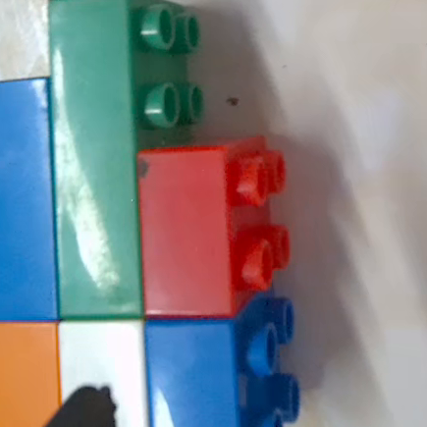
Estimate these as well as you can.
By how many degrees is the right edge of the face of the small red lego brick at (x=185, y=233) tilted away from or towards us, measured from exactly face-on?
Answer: 22° towards
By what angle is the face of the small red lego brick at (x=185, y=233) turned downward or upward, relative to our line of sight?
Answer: 12° down
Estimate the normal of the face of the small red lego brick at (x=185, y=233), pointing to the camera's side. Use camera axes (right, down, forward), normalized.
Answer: x=-0.33, y=0.17, z=-0.93
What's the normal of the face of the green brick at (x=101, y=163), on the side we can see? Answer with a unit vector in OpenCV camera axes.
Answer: x=-0.34, y=0.18, z=-0.92
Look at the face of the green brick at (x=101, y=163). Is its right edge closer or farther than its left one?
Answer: closer
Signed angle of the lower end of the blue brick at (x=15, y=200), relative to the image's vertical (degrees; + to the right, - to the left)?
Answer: 1
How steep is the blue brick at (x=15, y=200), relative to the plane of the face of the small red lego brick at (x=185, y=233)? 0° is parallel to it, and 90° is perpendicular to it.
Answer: 0°
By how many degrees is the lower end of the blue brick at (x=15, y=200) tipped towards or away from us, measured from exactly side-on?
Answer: 7° away
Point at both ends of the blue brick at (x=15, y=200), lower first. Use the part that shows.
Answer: (x=17, y=327) and (x=13, y=79)
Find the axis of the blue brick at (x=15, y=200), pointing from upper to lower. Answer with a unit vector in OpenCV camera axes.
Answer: x=0.05, y=0.99, z=0.16
